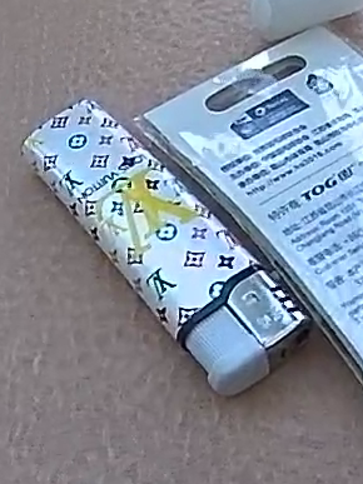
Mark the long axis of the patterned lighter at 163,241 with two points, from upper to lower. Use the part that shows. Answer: 46,117 and 272,373
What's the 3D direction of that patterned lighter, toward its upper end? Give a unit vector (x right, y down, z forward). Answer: [-0.55, -0.63, 0.55]
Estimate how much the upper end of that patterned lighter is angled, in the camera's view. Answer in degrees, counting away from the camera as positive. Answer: 36
